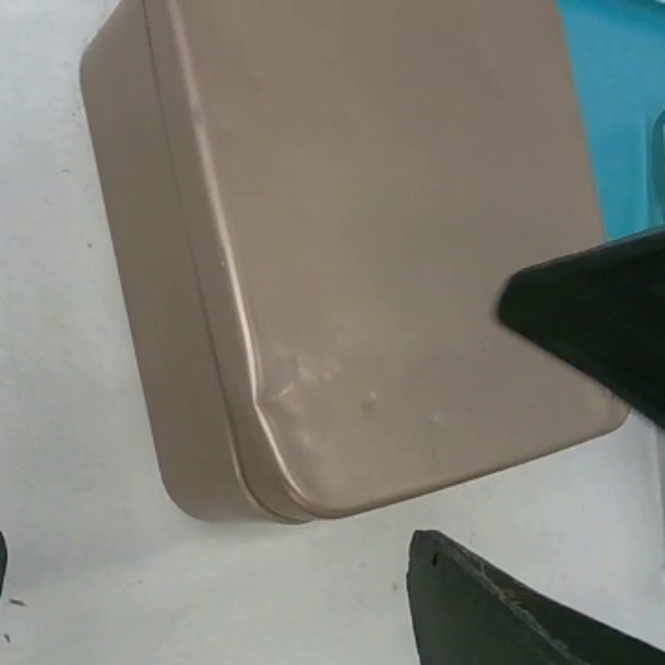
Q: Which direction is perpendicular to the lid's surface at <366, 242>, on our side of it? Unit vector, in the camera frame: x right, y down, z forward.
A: x=0.60, y=-0.21, z=-0.77
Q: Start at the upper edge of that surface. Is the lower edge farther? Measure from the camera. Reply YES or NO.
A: NO
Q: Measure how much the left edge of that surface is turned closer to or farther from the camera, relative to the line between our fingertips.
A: 30 degrees closer to the camera
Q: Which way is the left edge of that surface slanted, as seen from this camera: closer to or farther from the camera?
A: closer to the camera
